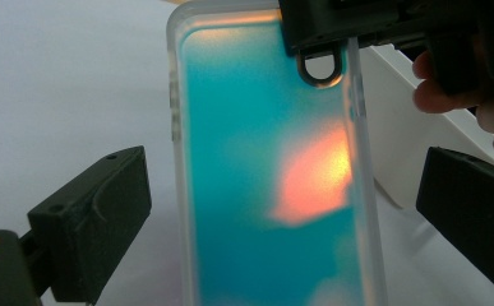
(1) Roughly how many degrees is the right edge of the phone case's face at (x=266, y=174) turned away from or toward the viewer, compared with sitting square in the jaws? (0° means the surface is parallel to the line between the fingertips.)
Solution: Away by 3 degrees.
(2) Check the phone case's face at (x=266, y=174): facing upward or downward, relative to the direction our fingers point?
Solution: Up.
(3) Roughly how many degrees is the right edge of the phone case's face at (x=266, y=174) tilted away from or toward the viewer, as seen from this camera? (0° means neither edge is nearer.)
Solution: Away by 6 degrees.
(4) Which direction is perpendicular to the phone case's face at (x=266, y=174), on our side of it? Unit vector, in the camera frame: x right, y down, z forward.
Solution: x=0.03, y=-0.02, z=-1.00
